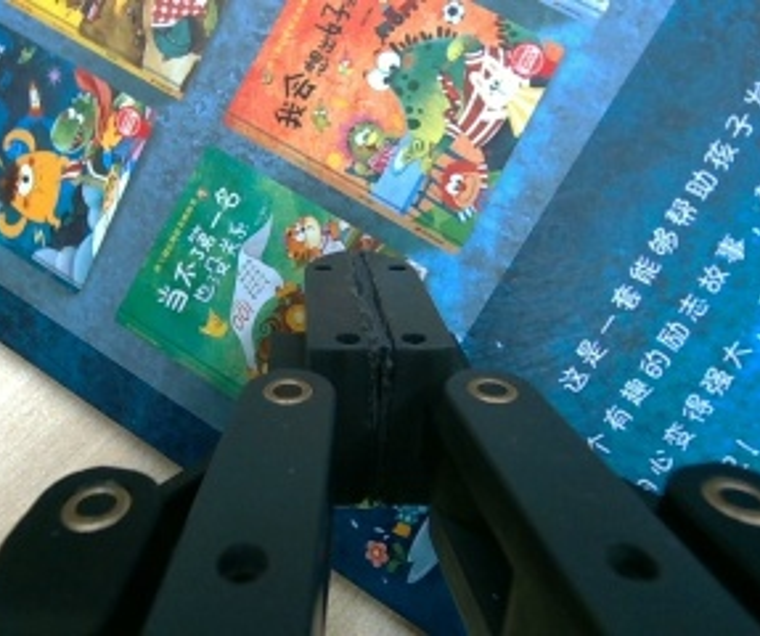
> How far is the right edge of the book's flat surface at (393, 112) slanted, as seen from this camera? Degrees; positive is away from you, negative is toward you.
-1
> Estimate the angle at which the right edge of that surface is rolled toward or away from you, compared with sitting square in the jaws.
8° toward.
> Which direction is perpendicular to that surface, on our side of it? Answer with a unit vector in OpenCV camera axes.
x=-0.03, y=-0.01, z=-1.00
